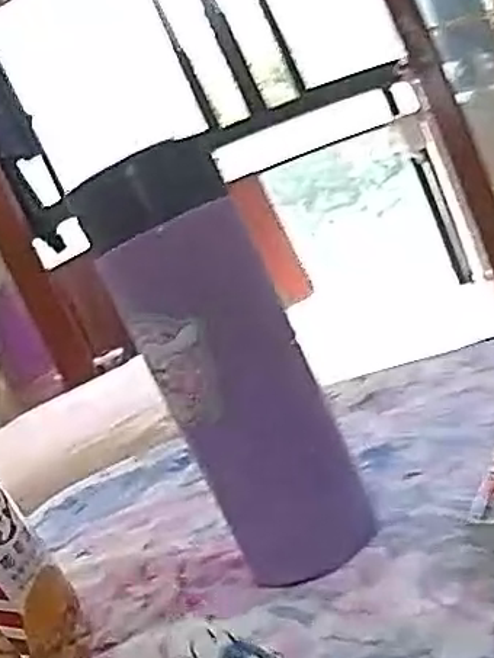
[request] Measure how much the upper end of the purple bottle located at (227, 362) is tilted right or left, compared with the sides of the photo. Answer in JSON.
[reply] {"direction": "left", "degrees": 26}
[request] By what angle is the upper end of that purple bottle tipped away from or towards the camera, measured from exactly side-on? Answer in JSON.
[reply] {"direction": "towards", "degrees": 6}
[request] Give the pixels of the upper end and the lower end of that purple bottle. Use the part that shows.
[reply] (128, 157) and (327, 571)
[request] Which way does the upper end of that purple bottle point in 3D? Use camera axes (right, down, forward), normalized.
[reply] [-0.42, -0.91, -0.07]
